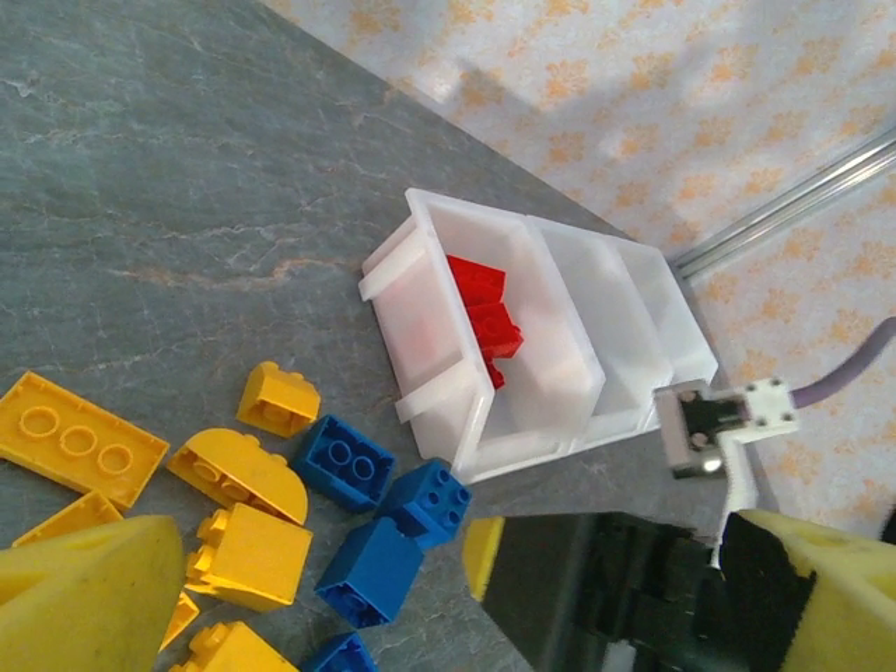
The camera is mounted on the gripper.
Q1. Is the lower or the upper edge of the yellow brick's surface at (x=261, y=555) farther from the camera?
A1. Upper

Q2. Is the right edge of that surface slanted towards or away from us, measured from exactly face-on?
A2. Away

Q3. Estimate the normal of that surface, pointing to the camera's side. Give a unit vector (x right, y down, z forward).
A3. x=0.62, y=-0.44, z=-0.65

